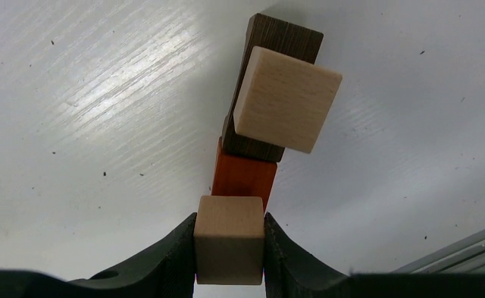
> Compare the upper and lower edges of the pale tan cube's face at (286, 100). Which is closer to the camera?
Upper.
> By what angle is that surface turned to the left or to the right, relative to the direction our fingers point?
3° right.
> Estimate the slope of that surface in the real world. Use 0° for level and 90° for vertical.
1°.
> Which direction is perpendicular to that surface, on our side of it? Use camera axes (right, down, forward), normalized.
x=0.04, y=0.34, z=-0.94
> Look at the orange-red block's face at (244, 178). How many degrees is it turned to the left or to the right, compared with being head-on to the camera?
3° right.
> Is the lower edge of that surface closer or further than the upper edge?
Further.
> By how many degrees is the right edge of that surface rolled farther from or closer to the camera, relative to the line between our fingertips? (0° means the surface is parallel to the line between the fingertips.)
3° farther.
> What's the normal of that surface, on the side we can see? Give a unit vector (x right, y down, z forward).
x=0.04, y=0.35, z=-0.94
